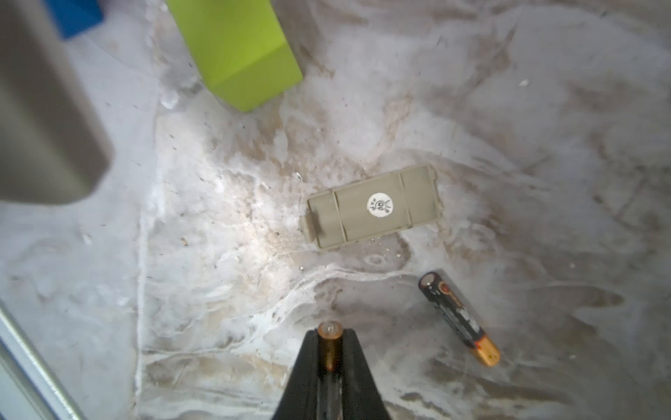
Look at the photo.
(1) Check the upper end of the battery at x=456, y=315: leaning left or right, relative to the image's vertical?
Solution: left
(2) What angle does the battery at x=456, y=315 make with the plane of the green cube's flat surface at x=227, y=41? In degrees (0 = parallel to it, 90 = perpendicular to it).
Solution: 1 degree
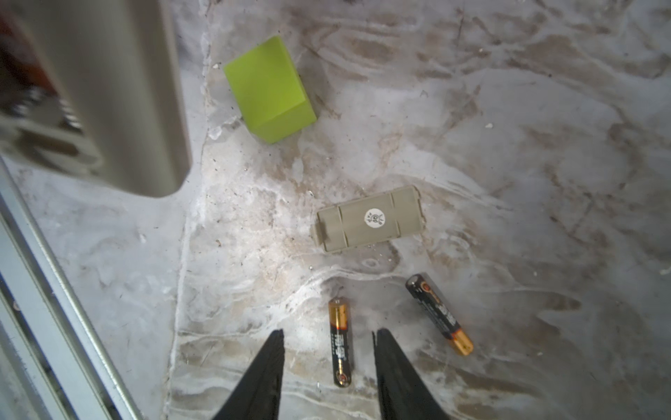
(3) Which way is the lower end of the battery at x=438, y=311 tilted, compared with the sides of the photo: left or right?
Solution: right
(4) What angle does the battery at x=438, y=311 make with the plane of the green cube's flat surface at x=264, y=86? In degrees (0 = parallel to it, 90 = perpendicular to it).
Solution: 2 degrees
